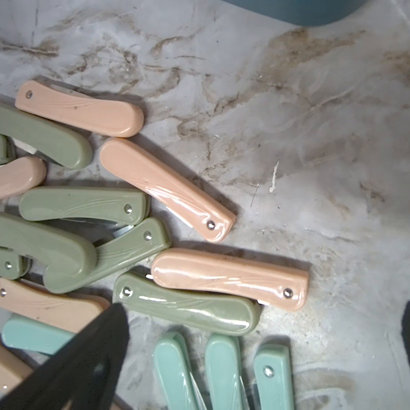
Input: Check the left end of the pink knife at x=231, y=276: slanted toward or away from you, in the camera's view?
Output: Away from me.
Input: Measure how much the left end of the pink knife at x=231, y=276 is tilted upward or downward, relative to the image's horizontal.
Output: 11 deg upward.
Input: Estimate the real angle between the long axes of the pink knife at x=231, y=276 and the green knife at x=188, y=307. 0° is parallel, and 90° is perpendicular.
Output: 3 deg.
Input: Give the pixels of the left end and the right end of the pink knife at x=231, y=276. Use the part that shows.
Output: x=152, y=262 and x=308, y=291
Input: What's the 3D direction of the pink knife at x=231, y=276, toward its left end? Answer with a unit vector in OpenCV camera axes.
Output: x=-0.92, y=-0.14, z=0.36
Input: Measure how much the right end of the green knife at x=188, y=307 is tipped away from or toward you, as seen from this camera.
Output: 25 deg toward me.
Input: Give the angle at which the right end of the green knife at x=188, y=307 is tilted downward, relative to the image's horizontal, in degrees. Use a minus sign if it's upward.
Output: 13
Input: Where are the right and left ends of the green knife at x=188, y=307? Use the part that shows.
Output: x=259, y=323 and x=111, y=290
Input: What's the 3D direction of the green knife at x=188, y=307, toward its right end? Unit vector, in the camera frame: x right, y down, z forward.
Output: x=0.90, y=0.12, z=-0.41
